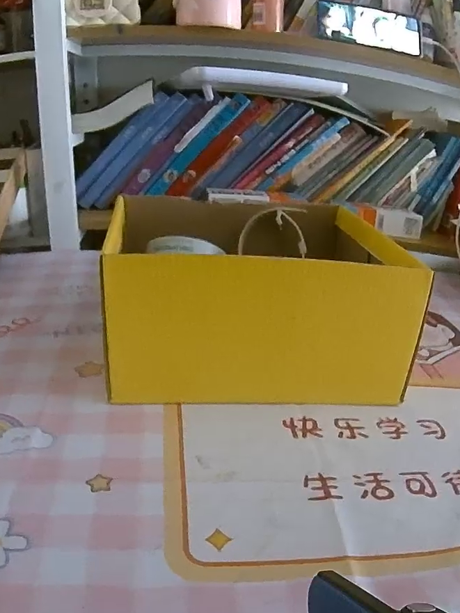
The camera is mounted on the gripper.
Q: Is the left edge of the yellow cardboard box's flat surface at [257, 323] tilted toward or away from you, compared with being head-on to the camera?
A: toward
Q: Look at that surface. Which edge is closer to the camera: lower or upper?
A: upper
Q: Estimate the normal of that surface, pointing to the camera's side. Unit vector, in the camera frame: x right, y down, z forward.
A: [0.13, 0.41, -0.90]
